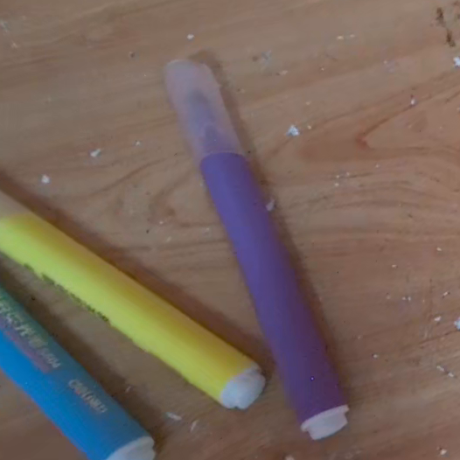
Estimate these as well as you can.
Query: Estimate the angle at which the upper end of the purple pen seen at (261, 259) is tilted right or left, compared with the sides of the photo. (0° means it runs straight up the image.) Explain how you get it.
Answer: Ends: upper (181, 59); lower (332, 433)
Result: left by 22°
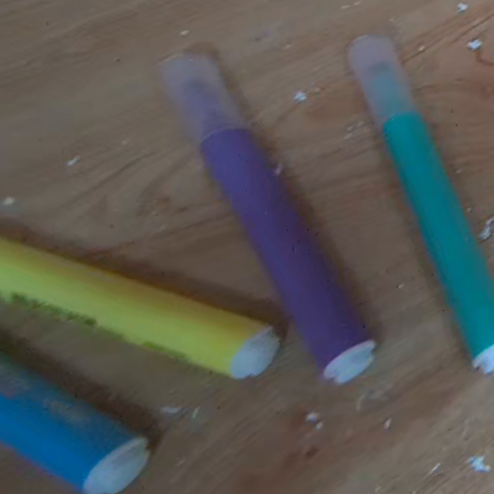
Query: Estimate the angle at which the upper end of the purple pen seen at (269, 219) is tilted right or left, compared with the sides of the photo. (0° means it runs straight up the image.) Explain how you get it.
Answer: Ends: upper (175, 55); lower (357, 374)
Result: left by 30°
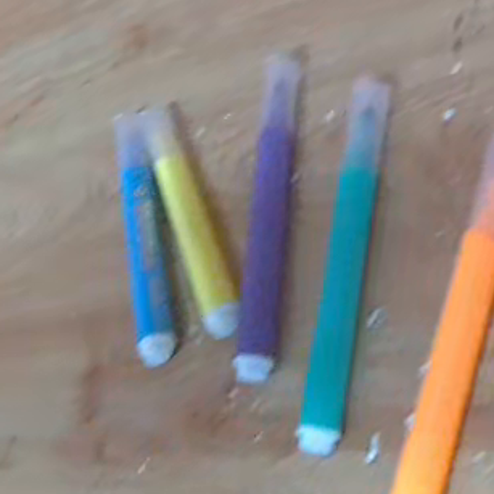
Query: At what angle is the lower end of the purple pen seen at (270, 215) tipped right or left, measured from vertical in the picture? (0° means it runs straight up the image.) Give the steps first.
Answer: Ends: lower (254, 384); upper (285, 53)
Result: left by 5°
